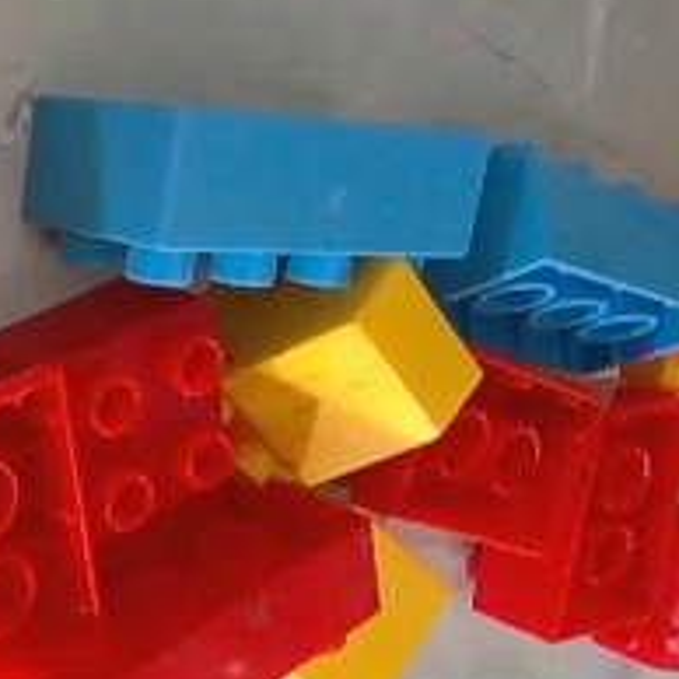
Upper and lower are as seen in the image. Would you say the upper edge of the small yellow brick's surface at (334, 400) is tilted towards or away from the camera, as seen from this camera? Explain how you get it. Normal (right, down, forward): x=0.11, y=0.69, z=-0.72
Result: towards
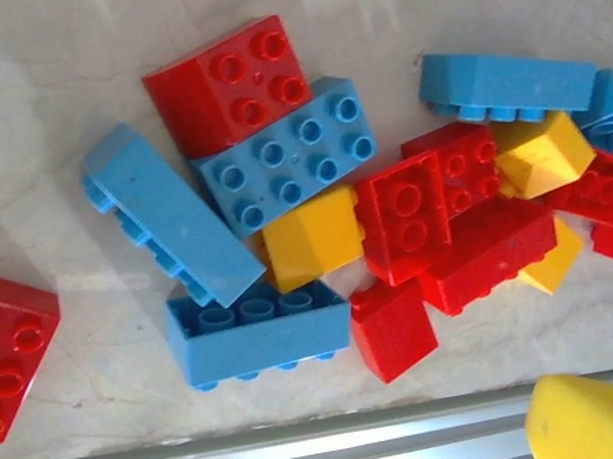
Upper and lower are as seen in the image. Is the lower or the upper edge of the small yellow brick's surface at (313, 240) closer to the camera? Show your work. Normal (right, down, forward): x=0.44, y=0.29, z=-0.85
Result: upper
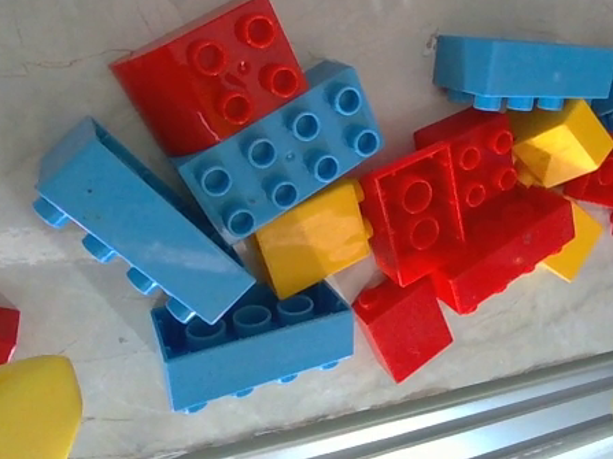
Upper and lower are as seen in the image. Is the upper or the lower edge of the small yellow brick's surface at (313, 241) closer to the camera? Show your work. Normal (right, down, forward): x=0.39, y=0.36, z=-0.85
Result: upper
